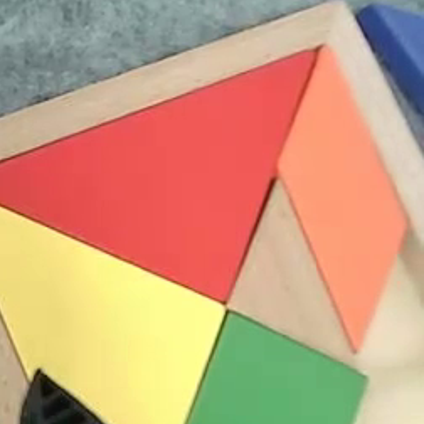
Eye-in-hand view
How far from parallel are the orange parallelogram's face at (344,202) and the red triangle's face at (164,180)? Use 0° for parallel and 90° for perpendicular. 1 degree.
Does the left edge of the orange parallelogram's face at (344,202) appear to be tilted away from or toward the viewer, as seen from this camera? Toward.
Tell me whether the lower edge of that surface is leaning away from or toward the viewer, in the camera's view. Toward.
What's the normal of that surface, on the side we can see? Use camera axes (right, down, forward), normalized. x=0.45, y=-0.21, z=-0.87
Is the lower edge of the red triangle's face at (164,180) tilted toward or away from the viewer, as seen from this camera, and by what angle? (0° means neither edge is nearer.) 17 degrees toward.
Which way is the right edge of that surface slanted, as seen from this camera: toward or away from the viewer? Away.
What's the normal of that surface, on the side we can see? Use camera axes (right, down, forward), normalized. x=0.44, y=-0.22, z=-0.87
